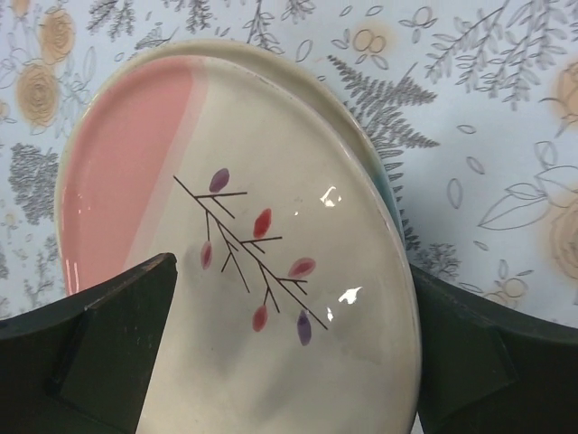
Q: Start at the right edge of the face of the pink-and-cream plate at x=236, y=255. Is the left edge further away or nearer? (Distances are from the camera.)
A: further away
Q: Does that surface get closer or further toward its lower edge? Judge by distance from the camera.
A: further
